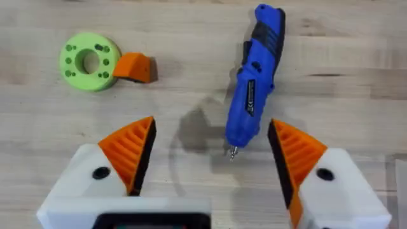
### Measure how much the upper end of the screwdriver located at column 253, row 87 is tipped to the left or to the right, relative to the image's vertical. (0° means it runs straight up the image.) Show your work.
Ends: upper column 277, row 6; lower column 232, row 160
Result: To the right by 16 degrees

